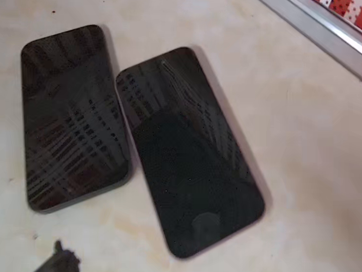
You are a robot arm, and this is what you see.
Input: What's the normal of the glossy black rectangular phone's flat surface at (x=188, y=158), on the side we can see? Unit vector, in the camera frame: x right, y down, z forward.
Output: (-0.16, -0.37, -0.92)
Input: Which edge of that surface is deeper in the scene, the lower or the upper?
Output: the upper edge
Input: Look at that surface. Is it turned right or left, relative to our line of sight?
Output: left
